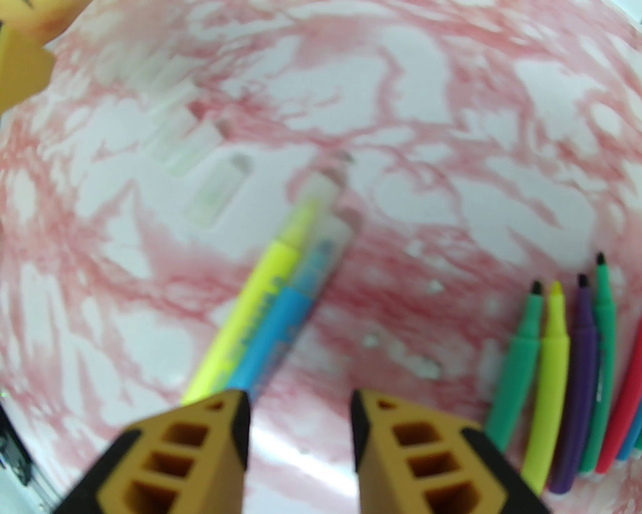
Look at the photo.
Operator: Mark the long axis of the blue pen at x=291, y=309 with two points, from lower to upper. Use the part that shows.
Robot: x=238, y=395 and x=342, y=220
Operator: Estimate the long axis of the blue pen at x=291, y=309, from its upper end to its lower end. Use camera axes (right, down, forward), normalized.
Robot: (-0.50, 0.86, -0.13)
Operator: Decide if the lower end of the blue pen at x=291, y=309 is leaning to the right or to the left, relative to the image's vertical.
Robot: to the left
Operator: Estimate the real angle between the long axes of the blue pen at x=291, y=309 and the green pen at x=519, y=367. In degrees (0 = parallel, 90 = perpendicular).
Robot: 16 degrees
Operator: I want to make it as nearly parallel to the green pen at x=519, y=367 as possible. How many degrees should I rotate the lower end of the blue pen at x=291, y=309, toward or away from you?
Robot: turn it toward me by 1 degree
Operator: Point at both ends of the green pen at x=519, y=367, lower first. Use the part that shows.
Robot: x=491, y=450 and x=537, y=281
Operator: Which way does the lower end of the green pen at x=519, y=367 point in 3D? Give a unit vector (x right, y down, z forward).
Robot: (-0.25, 0.96, -0.14)
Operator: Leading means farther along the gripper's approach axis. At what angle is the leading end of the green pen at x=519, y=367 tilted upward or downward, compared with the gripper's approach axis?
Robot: upward by 53 degrees
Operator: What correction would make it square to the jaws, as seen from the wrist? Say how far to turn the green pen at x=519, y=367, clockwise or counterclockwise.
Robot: turn it counterclockwise by 19 degrees
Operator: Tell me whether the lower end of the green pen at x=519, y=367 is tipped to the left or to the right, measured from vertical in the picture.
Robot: to the left
